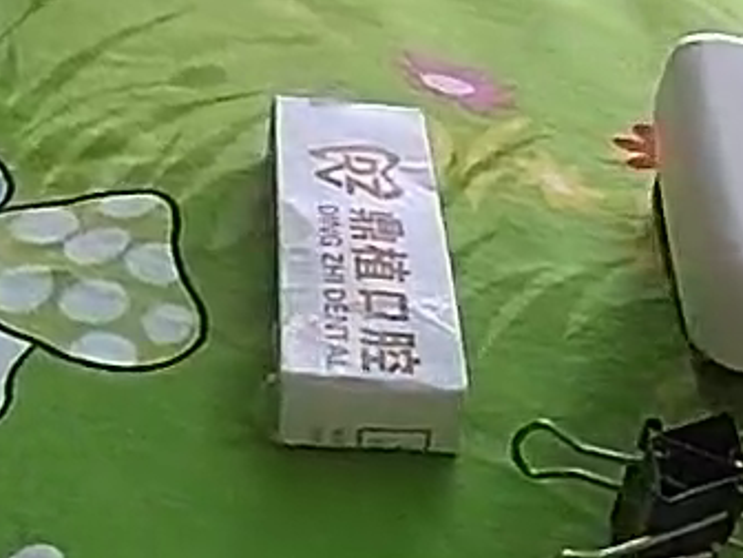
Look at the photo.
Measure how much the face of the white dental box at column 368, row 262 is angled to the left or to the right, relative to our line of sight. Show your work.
Normal (right, down, forward): [0.13, -0.75, -0.65]
Result: To the right by 11°.
